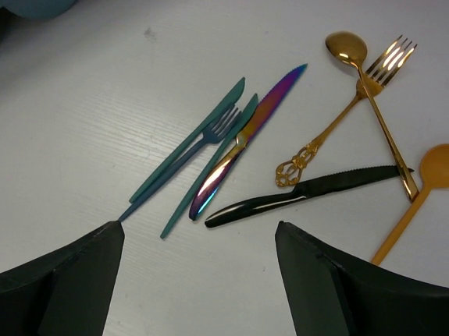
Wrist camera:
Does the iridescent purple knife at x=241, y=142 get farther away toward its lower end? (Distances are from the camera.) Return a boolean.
false
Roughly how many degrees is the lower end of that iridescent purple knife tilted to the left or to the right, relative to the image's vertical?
to the left by 36°
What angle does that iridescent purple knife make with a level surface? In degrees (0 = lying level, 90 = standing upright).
1°
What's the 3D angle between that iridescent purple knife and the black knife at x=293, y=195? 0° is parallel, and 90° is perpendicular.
38°
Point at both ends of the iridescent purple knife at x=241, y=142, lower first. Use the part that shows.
x=187, y=216 and x=301, y=60
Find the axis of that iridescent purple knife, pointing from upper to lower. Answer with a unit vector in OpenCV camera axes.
(-0.57, 0.79, -0.23)
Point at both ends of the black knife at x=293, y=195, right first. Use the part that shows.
x=396, y=165 and x=204, y=221
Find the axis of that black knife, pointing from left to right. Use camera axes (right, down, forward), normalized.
(0.96, -0.28, 0.08)
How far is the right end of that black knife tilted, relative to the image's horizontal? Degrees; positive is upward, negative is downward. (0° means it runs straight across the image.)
16
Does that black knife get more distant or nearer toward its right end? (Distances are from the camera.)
more distant
